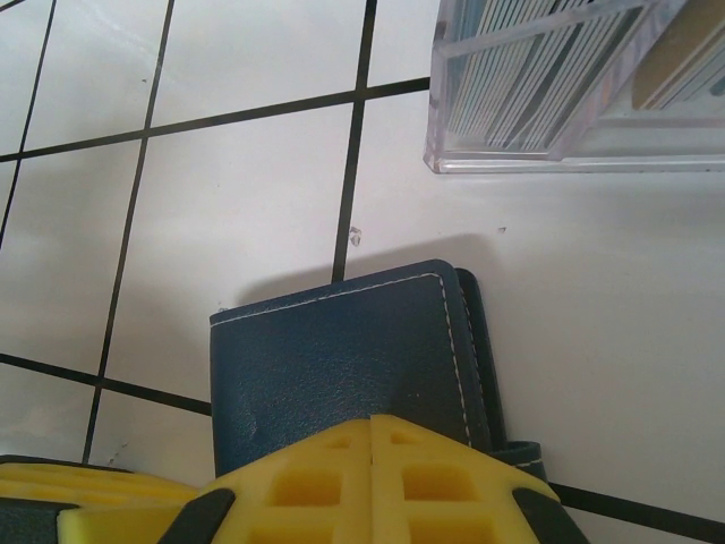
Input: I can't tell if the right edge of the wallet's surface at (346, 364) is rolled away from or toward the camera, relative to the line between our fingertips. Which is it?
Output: toward
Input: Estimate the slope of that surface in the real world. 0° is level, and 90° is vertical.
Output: 1 degree
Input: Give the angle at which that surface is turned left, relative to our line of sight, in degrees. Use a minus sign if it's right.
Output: 28
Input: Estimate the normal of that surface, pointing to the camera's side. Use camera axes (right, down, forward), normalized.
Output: [-0.43, -0.18, -0.88]
